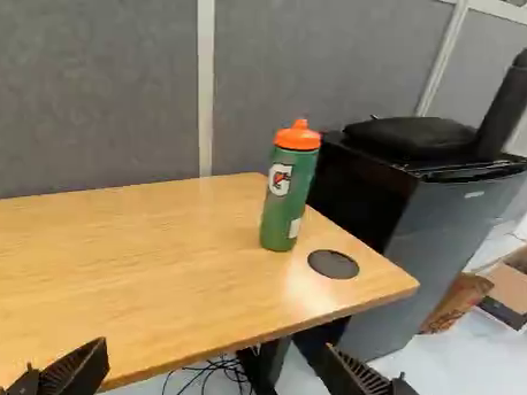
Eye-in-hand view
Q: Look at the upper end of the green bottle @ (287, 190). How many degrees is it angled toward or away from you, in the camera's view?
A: 22° toward me.
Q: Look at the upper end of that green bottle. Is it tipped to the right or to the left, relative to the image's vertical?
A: To the right.
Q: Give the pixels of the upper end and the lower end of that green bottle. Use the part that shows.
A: (302, 119) and (275, 250)
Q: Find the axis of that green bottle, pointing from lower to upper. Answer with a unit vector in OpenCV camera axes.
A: (0.12, -0.91, -0.39)
